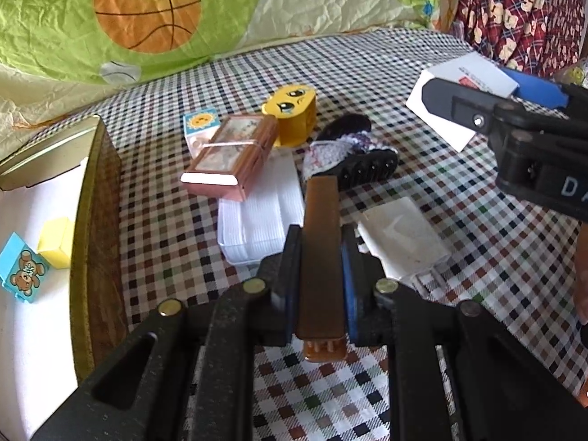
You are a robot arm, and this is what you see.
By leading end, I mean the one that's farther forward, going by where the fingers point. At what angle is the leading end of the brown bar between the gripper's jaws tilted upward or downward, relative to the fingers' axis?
19° up
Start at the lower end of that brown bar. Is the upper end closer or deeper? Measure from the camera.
deeper
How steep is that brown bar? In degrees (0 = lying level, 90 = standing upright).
7°
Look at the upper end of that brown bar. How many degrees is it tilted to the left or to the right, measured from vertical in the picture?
1° right
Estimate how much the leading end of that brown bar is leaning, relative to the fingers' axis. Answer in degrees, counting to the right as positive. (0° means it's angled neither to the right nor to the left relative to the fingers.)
1
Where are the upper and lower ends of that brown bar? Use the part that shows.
x=322, y=176 and x=320, y=361
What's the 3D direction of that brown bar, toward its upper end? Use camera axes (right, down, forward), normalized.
[0.08, -0.72, 0.69]
